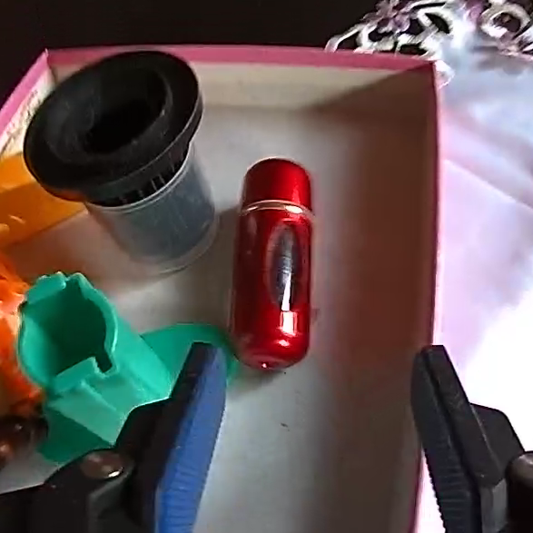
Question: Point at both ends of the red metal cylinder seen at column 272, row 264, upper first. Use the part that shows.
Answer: column 276, row 158 and column 268, row 371

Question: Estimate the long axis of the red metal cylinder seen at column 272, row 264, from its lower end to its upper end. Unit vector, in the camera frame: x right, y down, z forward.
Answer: [0.04, -0.91, 0.41]

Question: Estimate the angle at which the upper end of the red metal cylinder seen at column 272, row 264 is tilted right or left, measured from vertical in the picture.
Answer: 2° right

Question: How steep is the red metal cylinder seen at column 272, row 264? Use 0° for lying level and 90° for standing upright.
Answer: 6°

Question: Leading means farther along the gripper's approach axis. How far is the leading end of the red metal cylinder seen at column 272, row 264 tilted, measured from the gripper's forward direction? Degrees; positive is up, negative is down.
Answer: 45

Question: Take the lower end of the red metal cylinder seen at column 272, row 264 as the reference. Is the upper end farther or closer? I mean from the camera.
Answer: Farther

